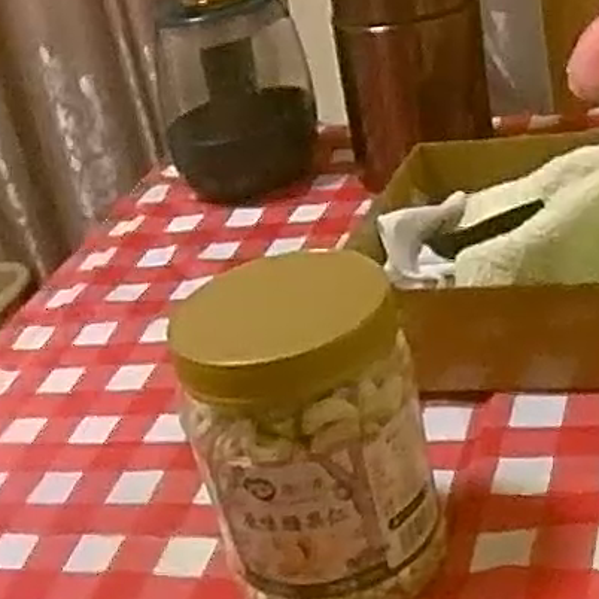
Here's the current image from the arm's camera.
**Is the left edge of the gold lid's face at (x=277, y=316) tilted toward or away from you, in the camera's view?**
Away

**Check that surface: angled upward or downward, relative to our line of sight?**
Up

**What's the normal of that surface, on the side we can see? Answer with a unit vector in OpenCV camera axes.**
x=-0.22, y=-0.86, z=-0.46

